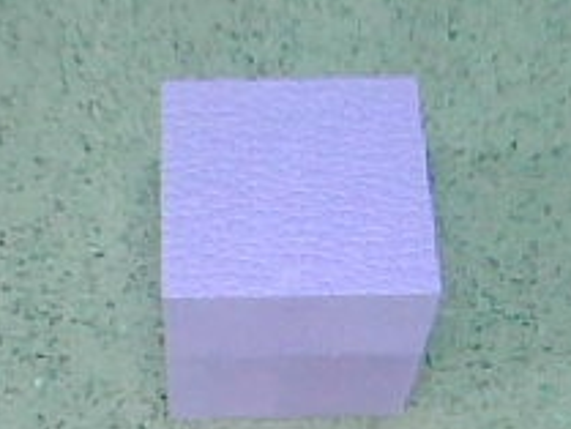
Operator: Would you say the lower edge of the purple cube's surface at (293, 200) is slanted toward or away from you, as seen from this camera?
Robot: toward
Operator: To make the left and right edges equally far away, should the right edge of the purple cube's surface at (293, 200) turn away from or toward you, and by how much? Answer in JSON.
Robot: {"turn": "toward", "degrees": 3}
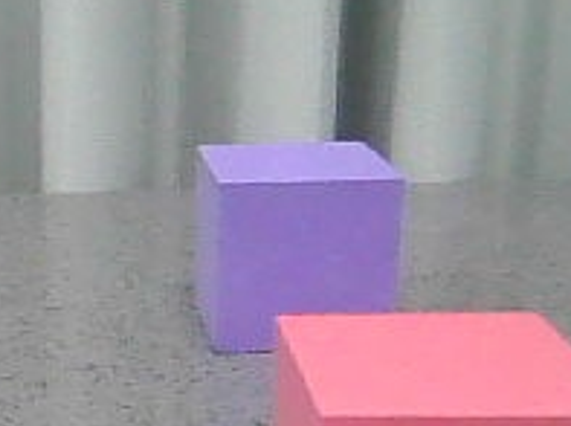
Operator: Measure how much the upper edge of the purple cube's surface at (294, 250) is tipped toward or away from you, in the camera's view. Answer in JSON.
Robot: {"direction": "toward", "degrees": 17}
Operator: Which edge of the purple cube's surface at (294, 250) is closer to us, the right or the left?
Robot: the left edge
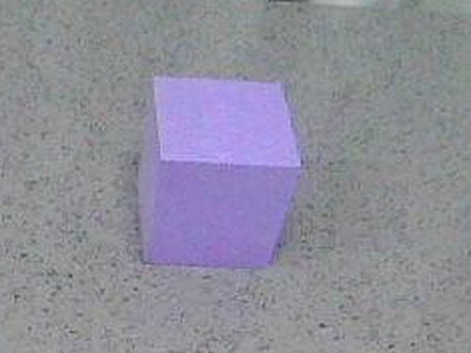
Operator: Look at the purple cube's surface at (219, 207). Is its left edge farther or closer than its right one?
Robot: closer
